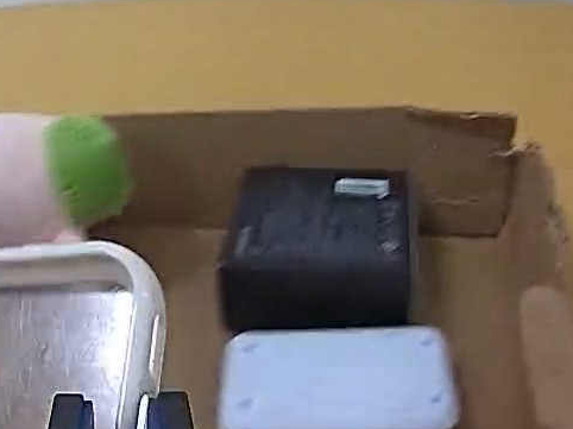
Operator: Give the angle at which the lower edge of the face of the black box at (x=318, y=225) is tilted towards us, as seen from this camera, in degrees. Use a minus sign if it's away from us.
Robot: 54
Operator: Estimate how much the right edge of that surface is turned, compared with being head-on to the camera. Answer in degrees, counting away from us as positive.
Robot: -1
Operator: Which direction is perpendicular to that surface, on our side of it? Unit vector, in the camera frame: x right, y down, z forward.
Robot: x=-0.04, y=-0.82, z=-0.57
